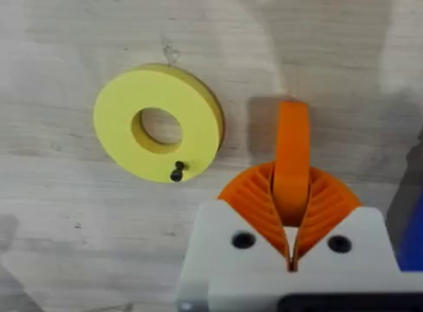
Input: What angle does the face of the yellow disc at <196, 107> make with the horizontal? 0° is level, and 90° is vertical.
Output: 0°
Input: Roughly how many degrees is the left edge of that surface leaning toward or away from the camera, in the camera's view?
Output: 16° away
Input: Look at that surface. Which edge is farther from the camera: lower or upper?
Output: lower
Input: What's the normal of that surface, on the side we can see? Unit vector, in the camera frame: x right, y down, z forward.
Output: x=-0.21, y=0.50, z=-0.84
